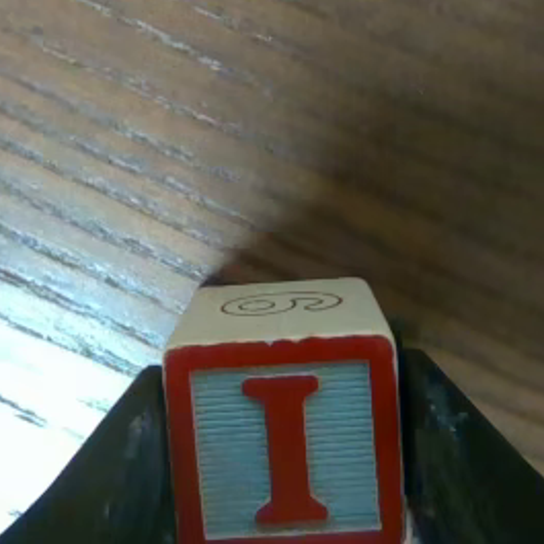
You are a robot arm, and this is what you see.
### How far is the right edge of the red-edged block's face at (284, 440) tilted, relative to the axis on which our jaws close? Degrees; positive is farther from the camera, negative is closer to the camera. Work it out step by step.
Normal (right, down, forward): (0.03, 0.14, -0.99)
Line between the fingertips: (1.00, 0.01, 0.00)
Result: 1

